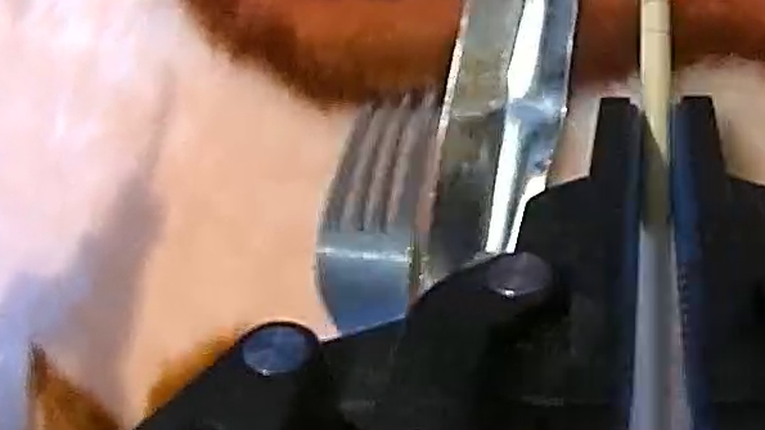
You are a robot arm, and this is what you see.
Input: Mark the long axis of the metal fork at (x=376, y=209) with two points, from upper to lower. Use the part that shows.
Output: (x=403, y=83) and (x=354, y=336)
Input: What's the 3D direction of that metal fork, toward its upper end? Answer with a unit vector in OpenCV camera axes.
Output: x=0.21, y=-0.97, z=0.16
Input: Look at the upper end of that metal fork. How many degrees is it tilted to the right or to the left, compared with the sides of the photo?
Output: To the right by 11°.
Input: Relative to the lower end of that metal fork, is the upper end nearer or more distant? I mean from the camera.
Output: More distant.
